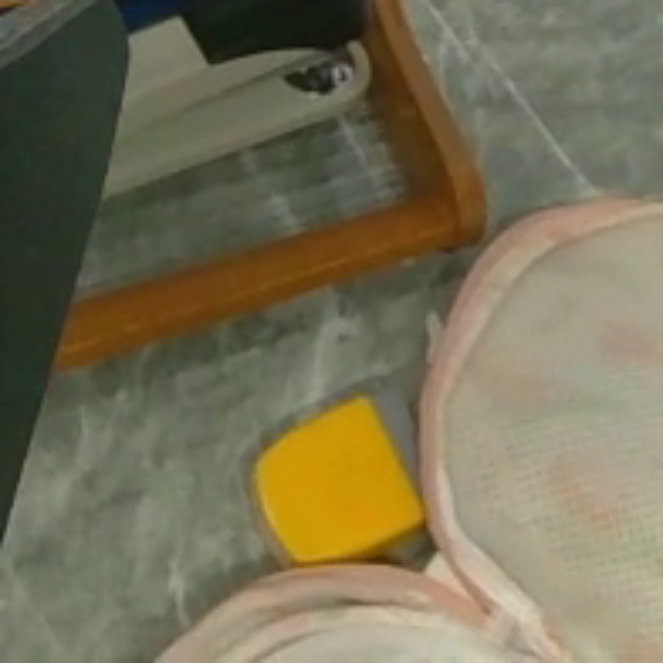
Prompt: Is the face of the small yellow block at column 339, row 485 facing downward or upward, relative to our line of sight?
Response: Upward.

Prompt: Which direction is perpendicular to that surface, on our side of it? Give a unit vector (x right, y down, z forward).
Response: x=0.04, y=-0.39, z=-0.92

